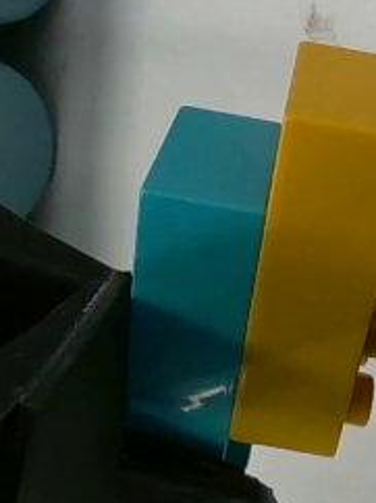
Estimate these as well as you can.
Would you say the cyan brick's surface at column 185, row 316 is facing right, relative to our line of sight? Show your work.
Normal (right, down, forward): x=-0.18, y=0.47, z=-0.86
Result: No
